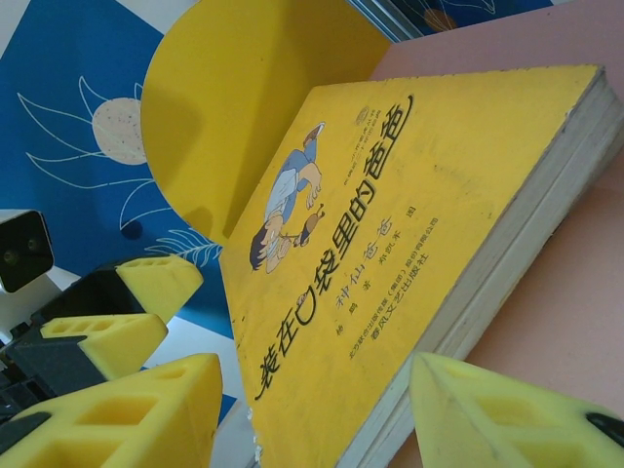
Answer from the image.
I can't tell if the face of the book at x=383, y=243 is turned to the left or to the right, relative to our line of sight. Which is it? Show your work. Normal (right, down, forward): x=-0.82, y=-0.41, z=-0.41
Result: to the left
